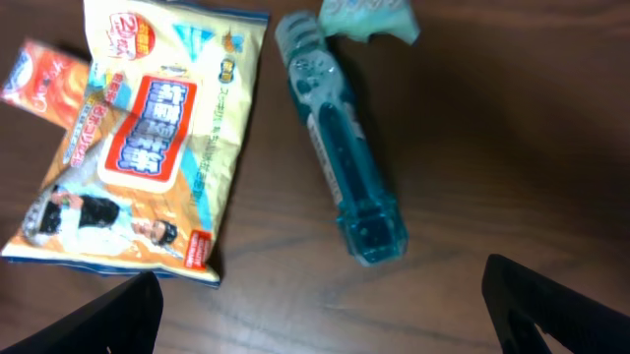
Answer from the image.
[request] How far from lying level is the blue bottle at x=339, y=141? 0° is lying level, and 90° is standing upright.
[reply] 2 deg
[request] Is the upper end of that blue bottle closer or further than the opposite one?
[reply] Further
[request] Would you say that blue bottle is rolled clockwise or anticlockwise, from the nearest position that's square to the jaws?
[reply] Anticlockwise
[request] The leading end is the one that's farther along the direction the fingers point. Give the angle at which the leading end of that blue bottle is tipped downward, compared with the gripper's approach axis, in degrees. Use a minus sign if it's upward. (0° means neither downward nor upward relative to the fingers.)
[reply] -54
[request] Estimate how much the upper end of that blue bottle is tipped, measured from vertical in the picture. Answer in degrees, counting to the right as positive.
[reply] -20
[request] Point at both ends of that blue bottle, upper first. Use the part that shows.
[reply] x=292, y=13 and x=383, y=263
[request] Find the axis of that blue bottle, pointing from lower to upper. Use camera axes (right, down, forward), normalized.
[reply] x=-0.32, y=-0.93, z=0.18
